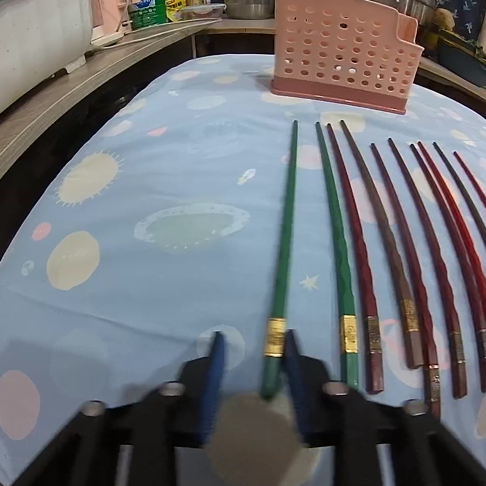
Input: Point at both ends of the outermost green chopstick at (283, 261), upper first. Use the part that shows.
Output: (294, 121) and (266, 401)
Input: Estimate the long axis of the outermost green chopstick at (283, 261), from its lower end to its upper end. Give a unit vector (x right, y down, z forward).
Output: (0.17, -0.80, 0.57)
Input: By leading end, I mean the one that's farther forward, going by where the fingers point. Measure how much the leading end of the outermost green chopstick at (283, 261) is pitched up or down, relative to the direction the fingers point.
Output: 45° up
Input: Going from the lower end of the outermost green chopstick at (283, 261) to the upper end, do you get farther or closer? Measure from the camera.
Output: farther
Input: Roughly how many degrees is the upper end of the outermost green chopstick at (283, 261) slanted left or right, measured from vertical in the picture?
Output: 6° right
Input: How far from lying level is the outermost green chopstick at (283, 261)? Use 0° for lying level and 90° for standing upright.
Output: 0°
